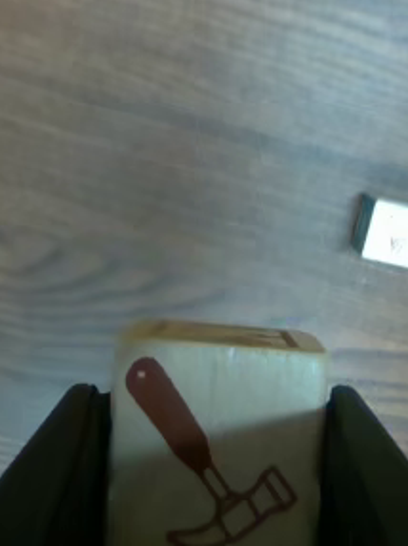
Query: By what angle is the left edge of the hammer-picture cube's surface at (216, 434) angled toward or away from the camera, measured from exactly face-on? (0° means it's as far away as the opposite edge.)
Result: 3 deg toward.
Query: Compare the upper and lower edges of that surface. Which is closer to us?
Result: Upper.
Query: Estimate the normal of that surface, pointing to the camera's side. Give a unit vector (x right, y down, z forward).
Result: x=0.03, y=0.10, z=-0.99
